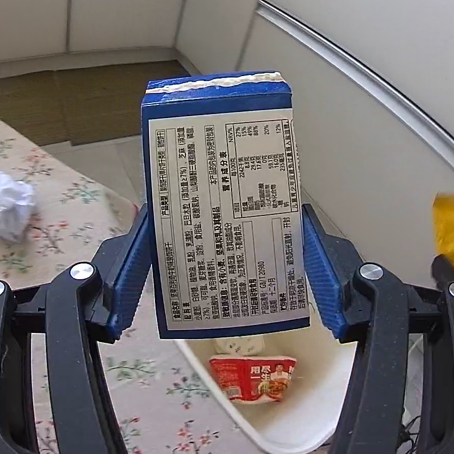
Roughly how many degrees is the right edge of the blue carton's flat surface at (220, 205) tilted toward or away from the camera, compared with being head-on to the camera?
6 degrees away
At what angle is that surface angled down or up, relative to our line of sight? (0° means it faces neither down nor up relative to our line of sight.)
7 degrees down
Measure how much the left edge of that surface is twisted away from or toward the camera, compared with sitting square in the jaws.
7 degrees toward
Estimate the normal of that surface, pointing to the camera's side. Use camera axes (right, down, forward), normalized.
(0.12, 0.19, -0.97)
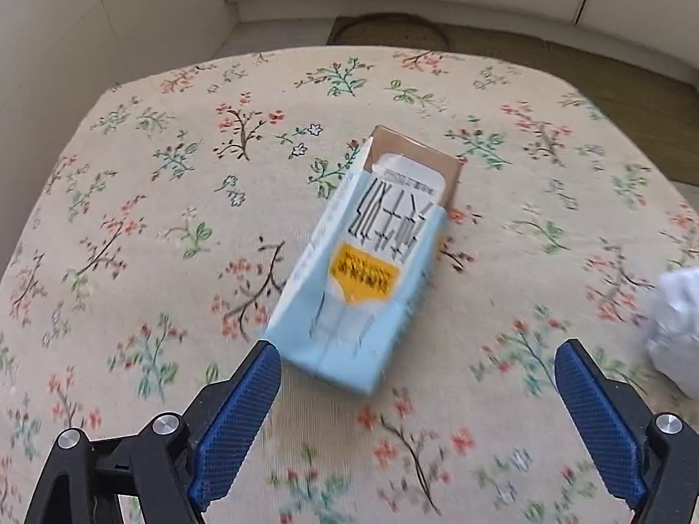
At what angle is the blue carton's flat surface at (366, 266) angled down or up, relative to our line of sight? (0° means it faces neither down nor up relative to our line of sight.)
16 degrees up
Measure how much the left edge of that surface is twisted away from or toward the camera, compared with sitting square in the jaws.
12 degrees toward
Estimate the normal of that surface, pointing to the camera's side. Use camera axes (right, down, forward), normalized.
(0.05, -0.29, -0.96)
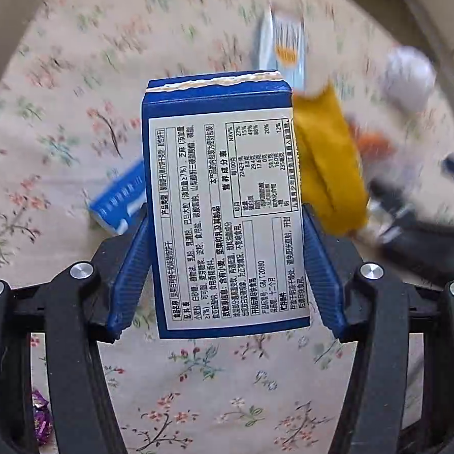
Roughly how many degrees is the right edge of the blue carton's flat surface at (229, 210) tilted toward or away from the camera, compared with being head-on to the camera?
1 degree away
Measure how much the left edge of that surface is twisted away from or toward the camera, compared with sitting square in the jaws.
0 degrees
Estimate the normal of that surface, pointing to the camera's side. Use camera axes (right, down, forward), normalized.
(0.01, 0.12, -0.99)
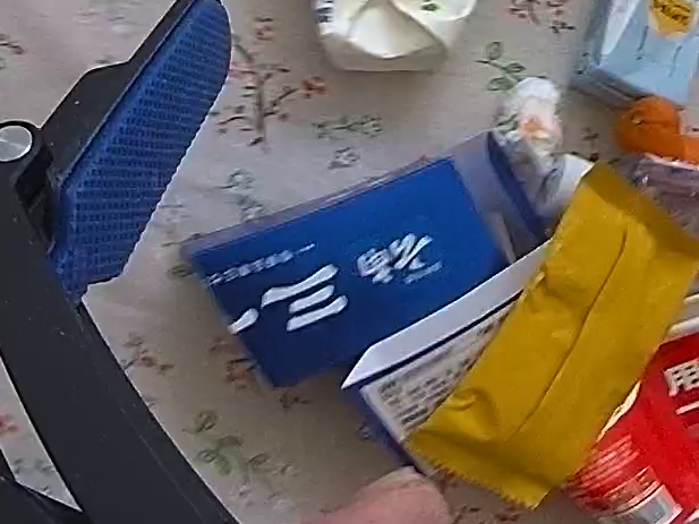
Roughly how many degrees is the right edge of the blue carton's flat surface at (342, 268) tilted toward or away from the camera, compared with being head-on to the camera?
4 degrees away
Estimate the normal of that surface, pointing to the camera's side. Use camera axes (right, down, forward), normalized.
(0.09, -0.04, -1.00)
